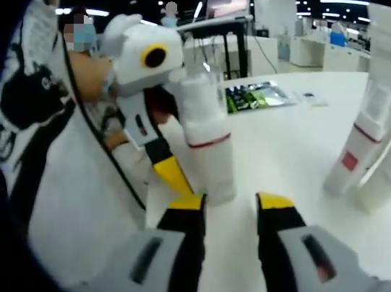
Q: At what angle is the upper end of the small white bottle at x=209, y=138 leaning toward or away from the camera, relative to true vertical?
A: away by 11 deg
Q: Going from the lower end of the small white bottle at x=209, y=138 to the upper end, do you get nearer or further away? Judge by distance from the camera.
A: nearer
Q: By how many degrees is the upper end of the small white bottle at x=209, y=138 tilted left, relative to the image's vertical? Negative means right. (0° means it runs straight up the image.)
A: 11
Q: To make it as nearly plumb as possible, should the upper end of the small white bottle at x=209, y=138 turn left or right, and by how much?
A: turn it left by 2 deg
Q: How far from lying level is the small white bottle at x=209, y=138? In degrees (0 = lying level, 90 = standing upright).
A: 79 deg
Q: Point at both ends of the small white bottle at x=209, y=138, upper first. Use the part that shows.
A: x=197, y=73 and x=223, y=203
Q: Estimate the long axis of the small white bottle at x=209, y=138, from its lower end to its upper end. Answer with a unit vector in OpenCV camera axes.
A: (-0.21, -0.83, -0.52)
